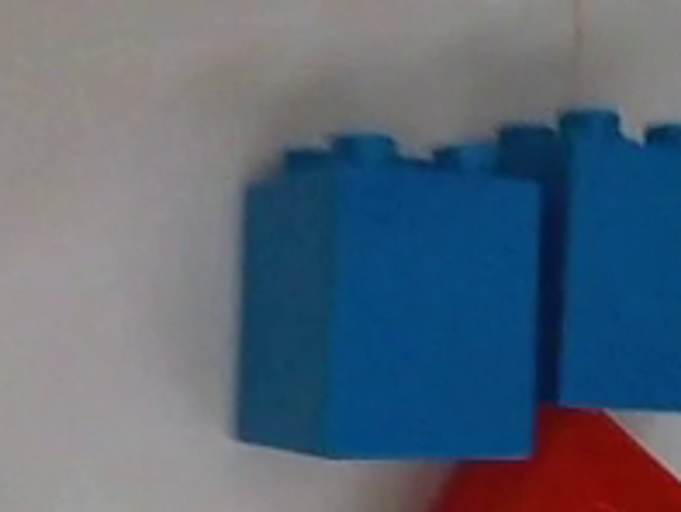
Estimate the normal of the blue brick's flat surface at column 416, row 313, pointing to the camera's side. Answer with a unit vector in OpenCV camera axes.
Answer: [0.44, -0.04, -0.90]
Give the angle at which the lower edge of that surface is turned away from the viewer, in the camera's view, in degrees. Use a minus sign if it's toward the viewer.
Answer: 0
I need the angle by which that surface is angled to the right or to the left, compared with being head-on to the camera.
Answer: 29 degrees right.
